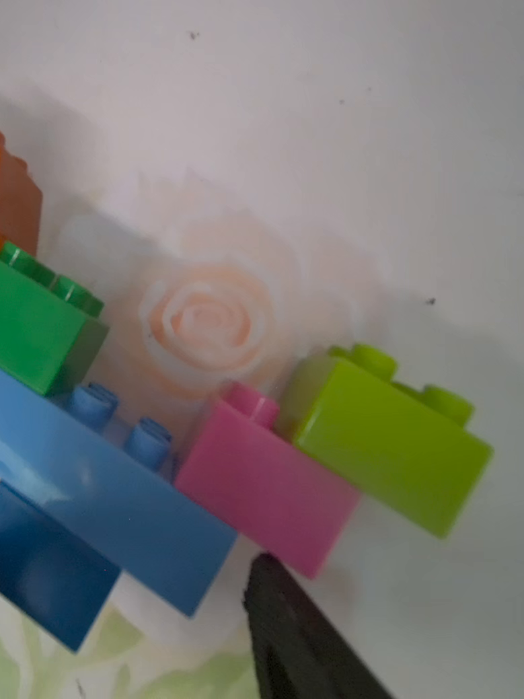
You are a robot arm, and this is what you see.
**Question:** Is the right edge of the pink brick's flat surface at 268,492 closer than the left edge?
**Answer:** No.

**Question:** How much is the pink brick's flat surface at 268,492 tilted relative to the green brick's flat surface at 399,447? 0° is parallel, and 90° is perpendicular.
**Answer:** 2 degrees.

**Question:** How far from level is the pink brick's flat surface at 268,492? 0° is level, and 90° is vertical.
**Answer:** 6 degrees.

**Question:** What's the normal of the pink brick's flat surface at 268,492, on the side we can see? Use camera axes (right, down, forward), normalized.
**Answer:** (0.23, 0.07, -0.97)

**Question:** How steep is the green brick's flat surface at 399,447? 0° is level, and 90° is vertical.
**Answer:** 4 degrees.

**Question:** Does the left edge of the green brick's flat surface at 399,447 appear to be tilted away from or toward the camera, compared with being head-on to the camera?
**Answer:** Toward the camera.

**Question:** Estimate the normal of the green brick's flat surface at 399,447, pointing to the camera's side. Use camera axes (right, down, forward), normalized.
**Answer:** (0.19, 0.05, -0.98)

